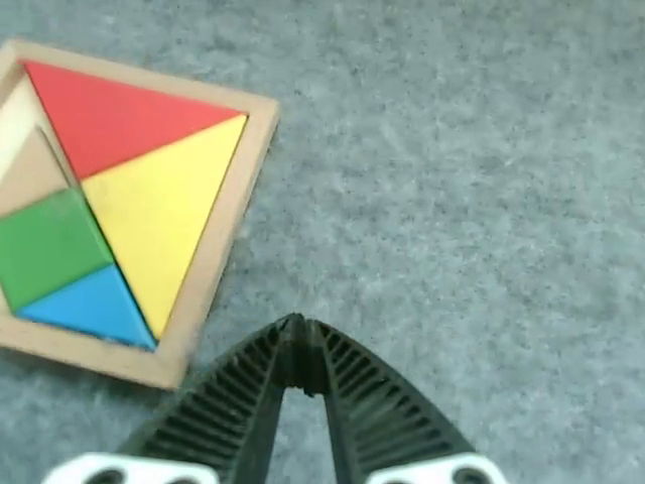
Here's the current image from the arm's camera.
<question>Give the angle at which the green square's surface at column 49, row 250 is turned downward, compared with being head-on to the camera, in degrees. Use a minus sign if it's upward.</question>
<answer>-23</answer>
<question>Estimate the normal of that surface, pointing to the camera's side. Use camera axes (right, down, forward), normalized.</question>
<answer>x=0.04, y=-0.37, z=-0.93</answer>
